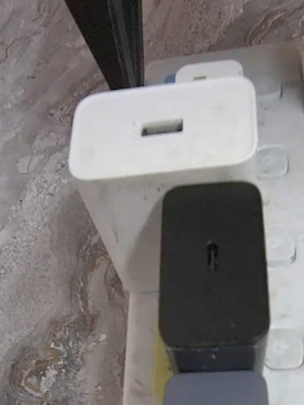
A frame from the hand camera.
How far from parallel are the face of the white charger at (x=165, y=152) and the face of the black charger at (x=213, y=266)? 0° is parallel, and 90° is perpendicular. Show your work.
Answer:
Normal (right, down, forward): (-0.22, -0.63, -0.74)
Other normal: (-0.20, -0.70, -0.68)
Result: 5 degrees.
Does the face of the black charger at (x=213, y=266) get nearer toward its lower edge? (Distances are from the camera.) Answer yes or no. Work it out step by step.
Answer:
Normal (right, down, forward): (-0.20, -0.70, -0.68)
Result: Yes.
